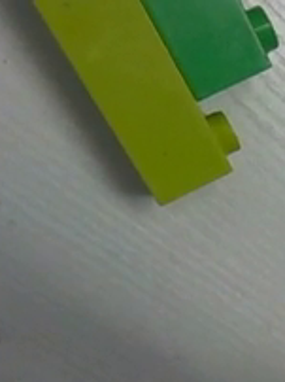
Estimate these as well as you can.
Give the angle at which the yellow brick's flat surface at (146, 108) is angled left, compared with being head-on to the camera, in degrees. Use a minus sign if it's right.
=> 2
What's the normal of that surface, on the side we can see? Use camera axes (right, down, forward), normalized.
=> [-0.04, 0.11, -0.99]
